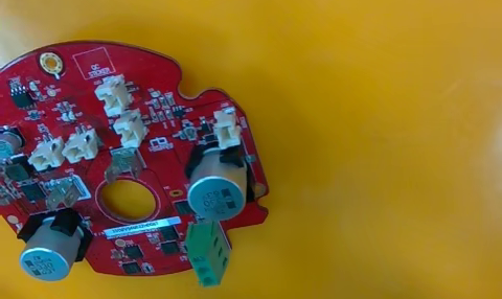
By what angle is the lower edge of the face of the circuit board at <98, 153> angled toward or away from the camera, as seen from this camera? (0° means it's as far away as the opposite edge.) 36° away
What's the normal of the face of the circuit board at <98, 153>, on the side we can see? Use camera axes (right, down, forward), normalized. [0.01, 0.55, -0.83]
